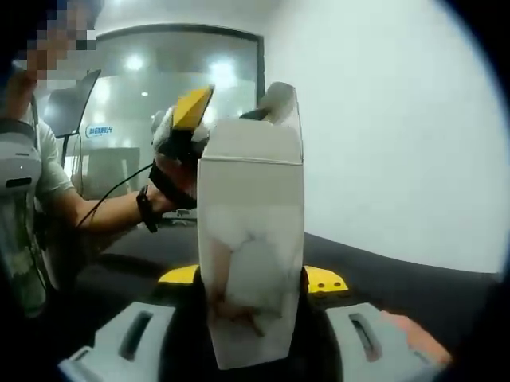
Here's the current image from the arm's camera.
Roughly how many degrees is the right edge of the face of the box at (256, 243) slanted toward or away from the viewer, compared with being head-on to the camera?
9 degrees away from the viewer
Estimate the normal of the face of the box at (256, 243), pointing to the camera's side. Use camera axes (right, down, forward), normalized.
x=0.14, y=-0.10, z=-0.98
